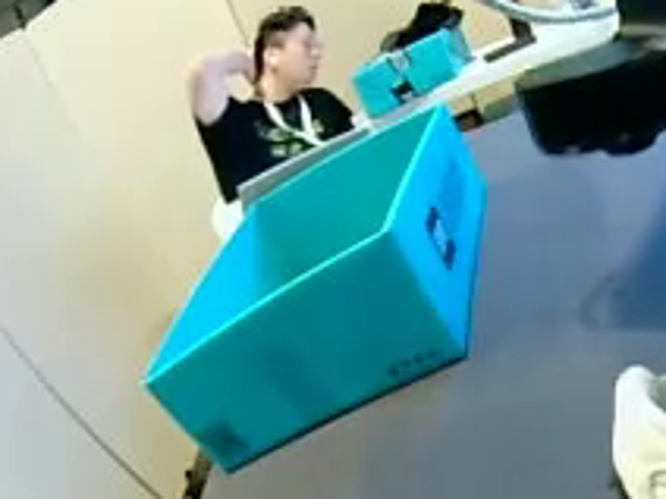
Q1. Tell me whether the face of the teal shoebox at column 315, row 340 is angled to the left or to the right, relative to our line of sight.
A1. left

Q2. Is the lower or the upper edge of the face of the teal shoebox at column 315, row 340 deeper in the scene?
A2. lower

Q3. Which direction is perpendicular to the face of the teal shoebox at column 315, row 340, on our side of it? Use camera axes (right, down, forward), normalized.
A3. [-0.19, 0.49, -0.85]

